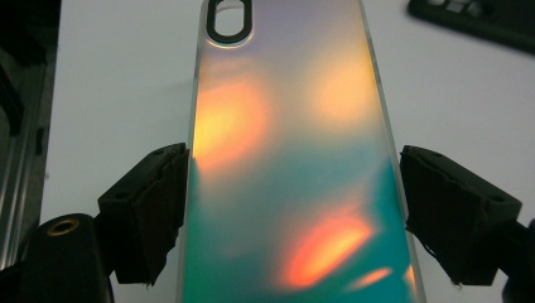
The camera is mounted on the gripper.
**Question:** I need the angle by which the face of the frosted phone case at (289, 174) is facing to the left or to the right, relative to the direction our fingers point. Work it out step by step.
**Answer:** Normal (right, down, forward): [0.00, -0.31, -0.95]
Fingers: [0.00, -0.30, 0.95]
Result: 0°

